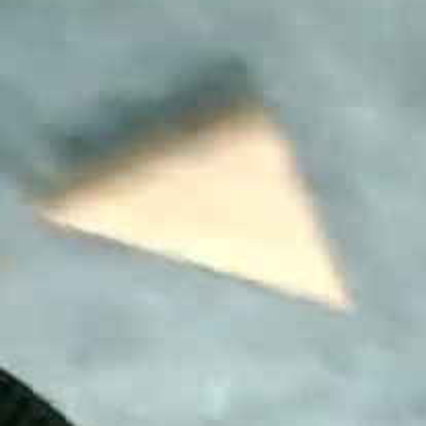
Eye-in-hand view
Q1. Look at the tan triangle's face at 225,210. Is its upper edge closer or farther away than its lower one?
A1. closer

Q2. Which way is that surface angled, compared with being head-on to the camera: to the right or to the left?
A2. right

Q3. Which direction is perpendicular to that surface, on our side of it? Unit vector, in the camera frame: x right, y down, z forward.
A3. [0.22, 0.54, -0.81]

